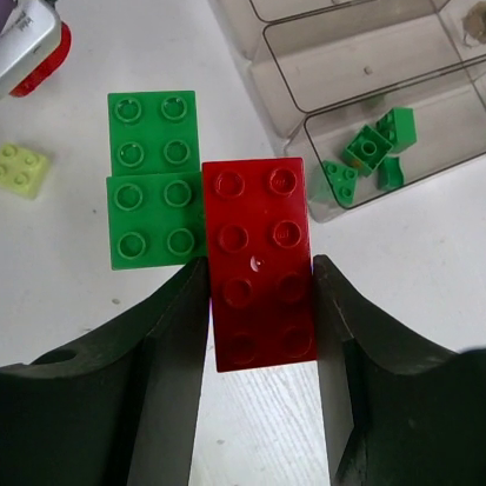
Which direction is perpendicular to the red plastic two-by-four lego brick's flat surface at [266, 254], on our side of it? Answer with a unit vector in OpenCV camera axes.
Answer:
[0.05, -0.05, -1.00]
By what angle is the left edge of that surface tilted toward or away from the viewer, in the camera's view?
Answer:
Toward the viewer by 6 degrees.
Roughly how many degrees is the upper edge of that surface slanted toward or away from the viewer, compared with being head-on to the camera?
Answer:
Away from the viewer by 2 degrees.
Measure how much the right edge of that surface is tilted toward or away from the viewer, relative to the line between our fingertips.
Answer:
Away from the viewer by 8 degrees.
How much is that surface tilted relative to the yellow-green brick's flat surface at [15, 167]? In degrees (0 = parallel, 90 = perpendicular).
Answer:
12 degrees.
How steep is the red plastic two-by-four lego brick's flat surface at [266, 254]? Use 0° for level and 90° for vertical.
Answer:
9 degrees.
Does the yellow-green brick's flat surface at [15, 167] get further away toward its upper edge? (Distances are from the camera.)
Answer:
Yes.
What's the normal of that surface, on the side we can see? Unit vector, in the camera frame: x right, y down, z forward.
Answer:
[0.24, -0.15, -0.96]
